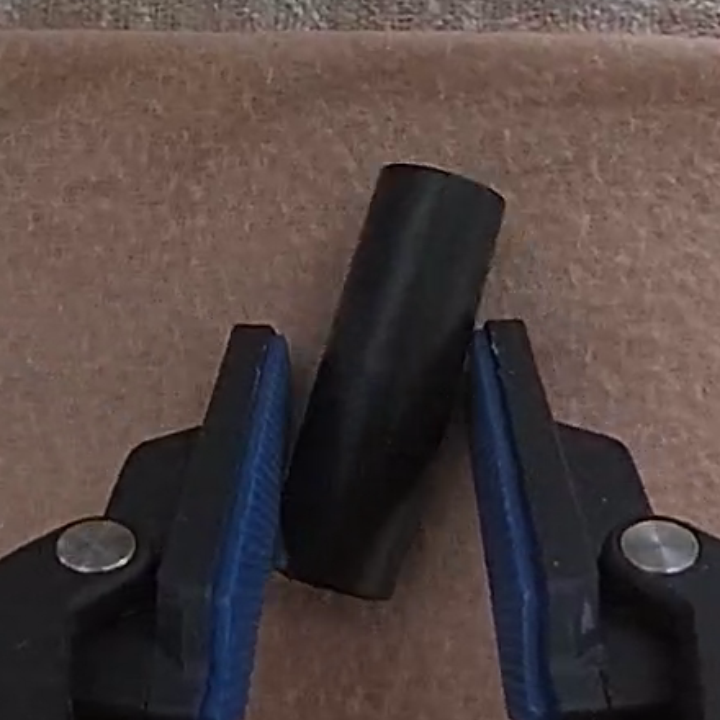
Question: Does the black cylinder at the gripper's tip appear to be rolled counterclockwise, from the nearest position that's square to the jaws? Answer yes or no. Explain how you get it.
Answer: Ends: upper (445, 171); lower (325, 587)
Axis, lower to upper (right, down, forward): (0.28, -0.96, 0.02)
Fingers: (0.01, -0.50, 0.87)
Result: No

